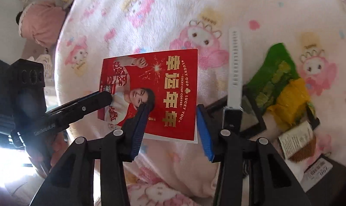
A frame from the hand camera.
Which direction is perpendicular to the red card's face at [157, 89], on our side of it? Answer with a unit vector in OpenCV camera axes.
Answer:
[-0.30, 0.02, -0.95]
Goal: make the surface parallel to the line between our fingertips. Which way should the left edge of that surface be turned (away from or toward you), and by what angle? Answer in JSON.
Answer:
{"turn": "toward", "degrees": 18}
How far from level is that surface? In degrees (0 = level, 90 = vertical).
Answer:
3 degrees
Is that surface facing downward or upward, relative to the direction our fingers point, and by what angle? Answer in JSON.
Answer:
{"direction": "up", "degrees": 27}
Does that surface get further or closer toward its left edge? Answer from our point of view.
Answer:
further
